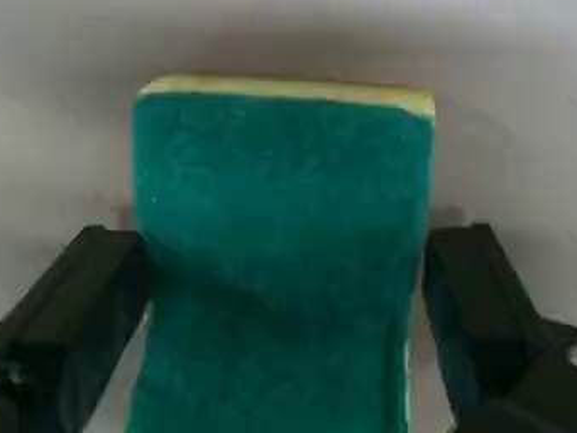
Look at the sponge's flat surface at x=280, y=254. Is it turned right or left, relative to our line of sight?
left
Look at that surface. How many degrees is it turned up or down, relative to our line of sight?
down by 23°
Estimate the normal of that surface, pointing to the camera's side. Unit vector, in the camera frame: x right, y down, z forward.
x=-0.13, y=0.34, z=-0.93
